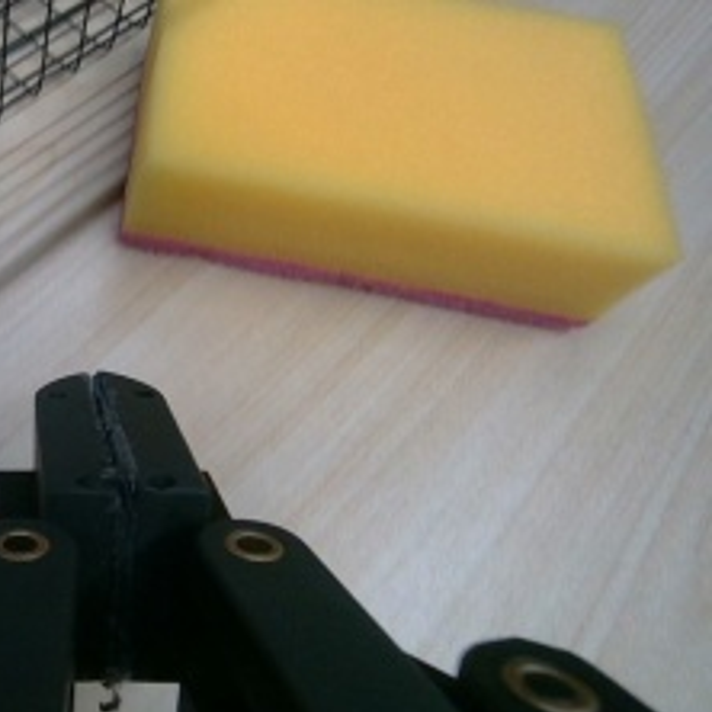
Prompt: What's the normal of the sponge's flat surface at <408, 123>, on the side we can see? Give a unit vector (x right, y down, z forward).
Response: [0.45, -0.42, -0.79]

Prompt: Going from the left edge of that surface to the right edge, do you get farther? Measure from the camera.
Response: Yes

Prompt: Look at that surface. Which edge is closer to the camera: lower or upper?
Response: Lower

